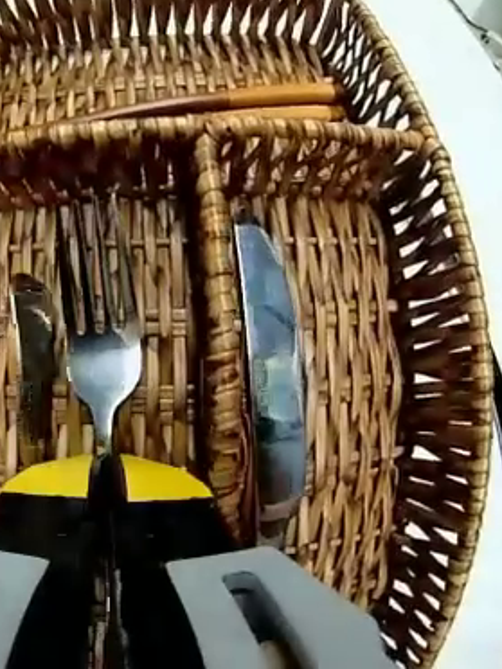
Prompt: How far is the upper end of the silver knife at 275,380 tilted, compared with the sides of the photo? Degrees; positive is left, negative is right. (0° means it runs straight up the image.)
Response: 5

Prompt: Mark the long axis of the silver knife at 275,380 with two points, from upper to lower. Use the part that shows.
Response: 252,216 and 279,543

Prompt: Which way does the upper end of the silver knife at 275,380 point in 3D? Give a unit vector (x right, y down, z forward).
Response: [-0.13, -0.99, 0.05]

